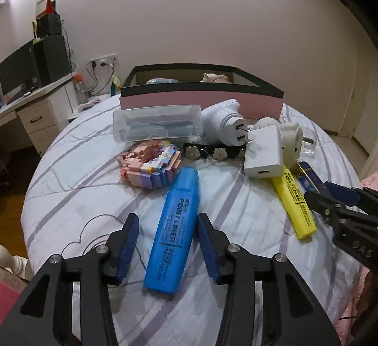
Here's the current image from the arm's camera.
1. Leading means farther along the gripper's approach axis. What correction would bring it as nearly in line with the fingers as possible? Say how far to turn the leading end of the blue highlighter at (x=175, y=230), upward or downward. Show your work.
Ends: upper (x=189, y=166); lower (x=159, y=292)
Axis, lower to upper (right, down, forward): x=0.14, y=-0.73, z=0.67
Fingers: x=-0.15, y=-0.25, z=0.96
Result: Turn it downward by 34 degrees
